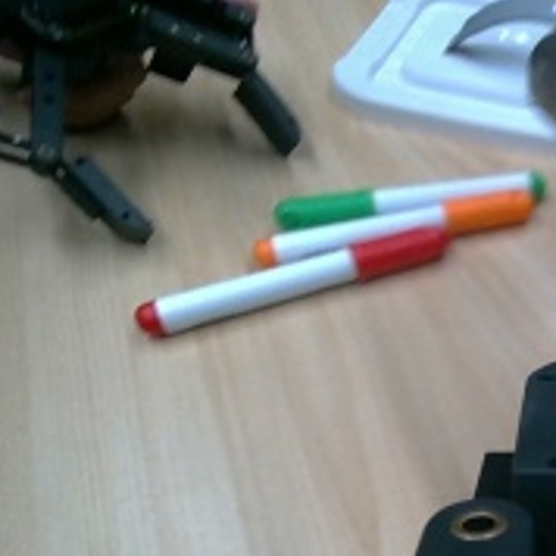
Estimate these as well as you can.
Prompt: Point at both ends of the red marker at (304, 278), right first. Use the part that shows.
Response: (449, 238) and (138, 323)

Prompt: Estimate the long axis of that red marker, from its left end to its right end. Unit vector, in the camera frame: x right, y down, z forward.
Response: (0.95, -0.30, 0.01)

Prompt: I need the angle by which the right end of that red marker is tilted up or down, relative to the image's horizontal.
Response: 15 degrees up

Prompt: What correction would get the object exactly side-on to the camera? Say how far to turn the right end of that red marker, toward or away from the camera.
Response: turn it 2 degrees toward the camera

